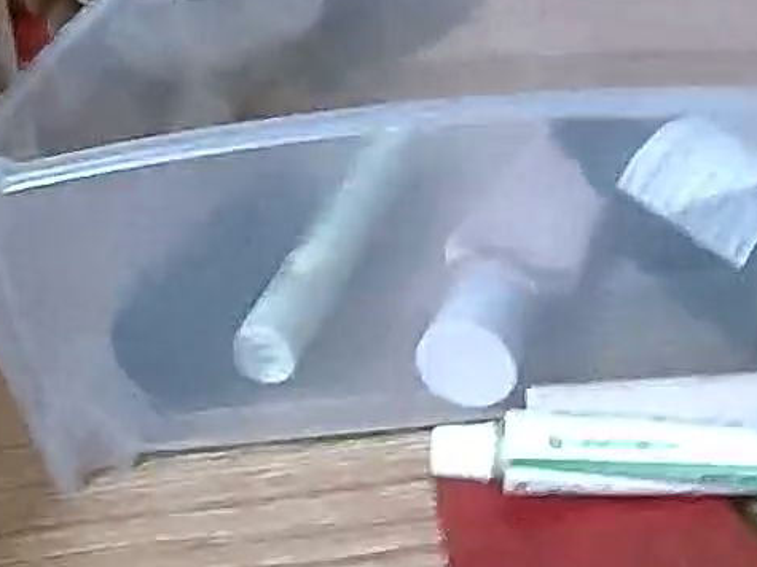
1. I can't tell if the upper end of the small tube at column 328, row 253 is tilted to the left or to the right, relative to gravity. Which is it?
Right.
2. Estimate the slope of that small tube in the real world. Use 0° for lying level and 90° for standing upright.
54°.
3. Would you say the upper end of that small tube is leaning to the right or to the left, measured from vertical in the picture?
Right.
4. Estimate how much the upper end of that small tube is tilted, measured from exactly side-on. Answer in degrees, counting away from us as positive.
-35
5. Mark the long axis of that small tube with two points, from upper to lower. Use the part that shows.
column 408, row 129 and column 254, row 381
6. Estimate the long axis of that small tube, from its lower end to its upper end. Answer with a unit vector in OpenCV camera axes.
(0.46, -0.69, -0.56)
